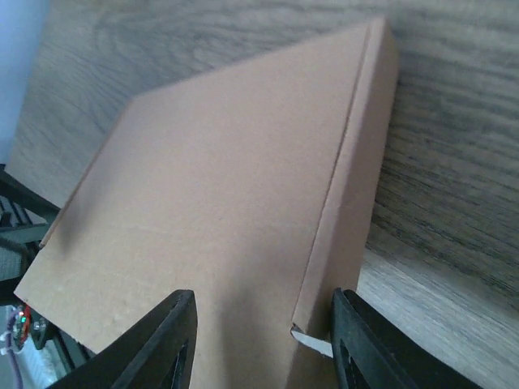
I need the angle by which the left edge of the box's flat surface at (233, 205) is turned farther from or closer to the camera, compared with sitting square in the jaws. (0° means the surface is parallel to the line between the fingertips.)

Farther by 33°.

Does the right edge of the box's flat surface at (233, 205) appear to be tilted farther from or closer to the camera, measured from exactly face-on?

Closer.

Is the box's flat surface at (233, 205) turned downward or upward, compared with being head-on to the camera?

Up.

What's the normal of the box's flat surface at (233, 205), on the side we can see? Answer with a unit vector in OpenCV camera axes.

[-0.55, -0.48, -0.69]

